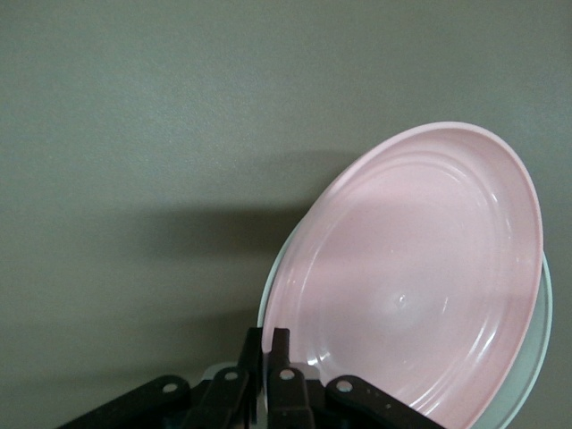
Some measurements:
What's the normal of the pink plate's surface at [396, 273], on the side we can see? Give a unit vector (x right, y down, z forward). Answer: [0.41, 0.17, -0.90]
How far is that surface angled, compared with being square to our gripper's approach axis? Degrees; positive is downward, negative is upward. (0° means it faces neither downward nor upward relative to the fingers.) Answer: 7
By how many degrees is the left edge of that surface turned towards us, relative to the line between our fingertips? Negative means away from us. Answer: 25
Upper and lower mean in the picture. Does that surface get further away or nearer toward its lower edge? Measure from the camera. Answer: further away
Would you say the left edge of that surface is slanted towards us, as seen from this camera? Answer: yes
